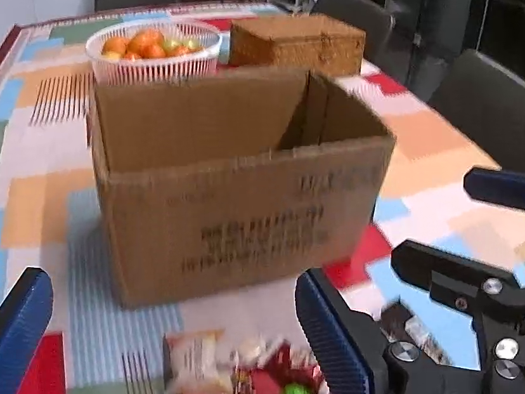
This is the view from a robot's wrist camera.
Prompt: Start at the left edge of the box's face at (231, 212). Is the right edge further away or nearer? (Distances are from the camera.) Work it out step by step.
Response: Normal (right, down, forward): [0.36, 0.65, -0.67]
Result: further away

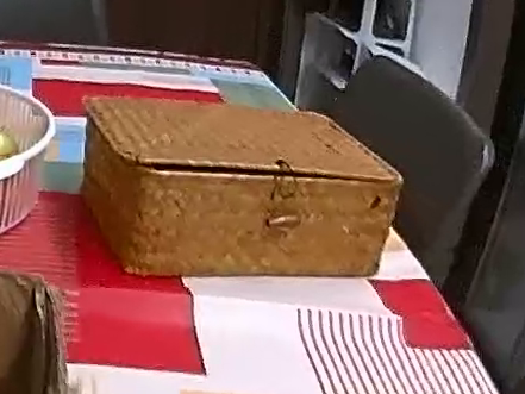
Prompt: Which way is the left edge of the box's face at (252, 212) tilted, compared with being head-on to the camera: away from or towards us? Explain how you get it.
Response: Normal (right, down, forward): [0.41, 0.40, -0.82]
Result: towards

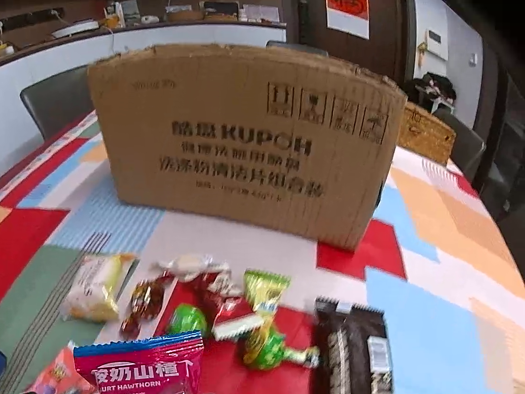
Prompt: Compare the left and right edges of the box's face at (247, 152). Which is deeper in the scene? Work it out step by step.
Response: Normal (right, down, forward): [-0.15, 0.55, -0.82]
Result: left

